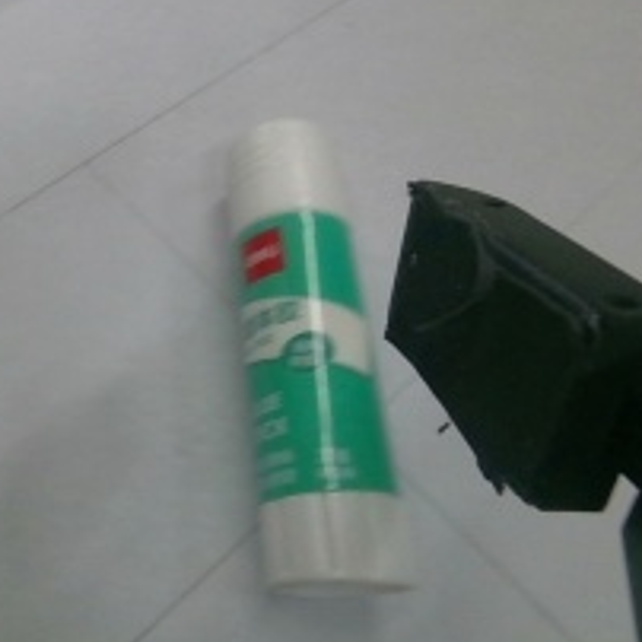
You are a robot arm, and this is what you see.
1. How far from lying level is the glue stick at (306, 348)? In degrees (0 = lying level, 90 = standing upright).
0°.
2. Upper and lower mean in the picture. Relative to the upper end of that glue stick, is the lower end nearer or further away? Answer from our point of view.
Nearer.
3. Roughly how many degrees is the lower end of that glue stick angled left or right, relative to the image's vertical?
Right by 6°.
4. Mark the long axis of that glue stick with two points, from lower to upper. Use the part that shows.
(333, 592) and (280, 120)
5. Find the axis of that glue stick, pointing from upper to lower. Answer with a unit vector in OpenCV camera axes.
[0.11, 0.90, -0.42]
